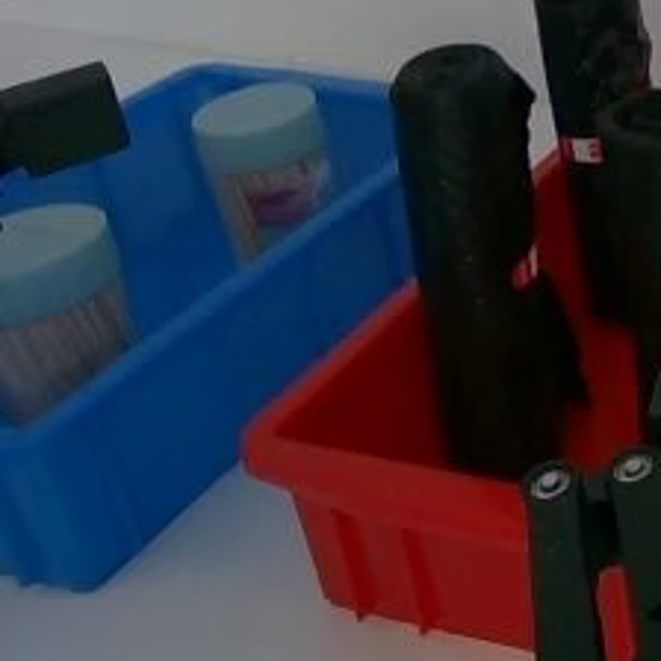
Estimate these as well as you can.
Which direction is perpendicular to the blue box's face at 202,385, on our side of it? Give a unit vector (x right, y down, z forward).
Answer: (0.77, 0.27, -0.58)
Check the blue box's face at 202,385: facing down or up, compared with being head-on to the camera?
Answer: Down.
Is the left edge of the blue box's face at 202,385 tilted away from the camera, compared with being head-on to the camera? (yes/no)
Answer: No.
